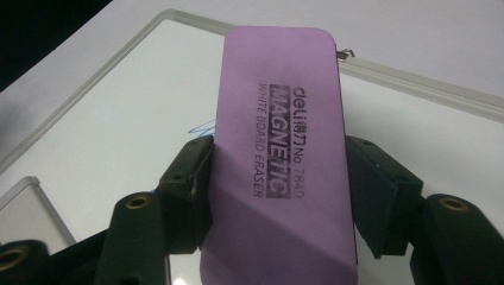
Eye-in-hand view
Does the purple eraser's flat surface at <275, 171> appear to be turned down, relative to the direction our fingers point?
No
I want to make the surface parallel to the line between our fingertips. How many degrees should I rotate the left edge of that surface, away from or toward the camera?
Turn it 4° toward the camera
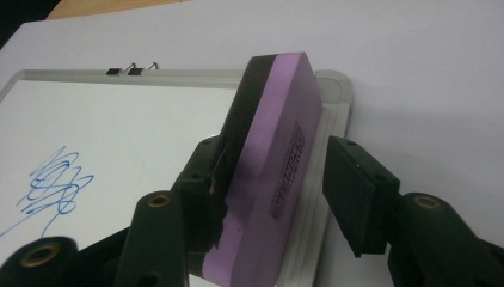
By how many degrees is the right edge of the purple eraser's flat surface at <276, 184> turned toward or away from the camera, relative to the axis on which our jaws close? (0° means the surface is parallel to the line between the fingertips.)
57° away
